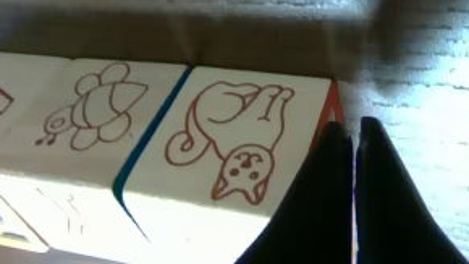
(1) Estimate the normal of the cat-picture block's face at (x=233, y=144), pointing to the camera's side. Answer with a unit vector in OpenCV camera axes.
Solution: [-0.29, -0.55, -0.78]
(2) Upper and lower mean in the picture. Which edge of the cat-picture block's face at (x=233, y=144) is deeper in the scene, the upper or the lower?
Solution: upper
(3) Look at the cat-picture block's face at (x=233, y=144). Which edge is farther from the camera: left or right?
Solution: left
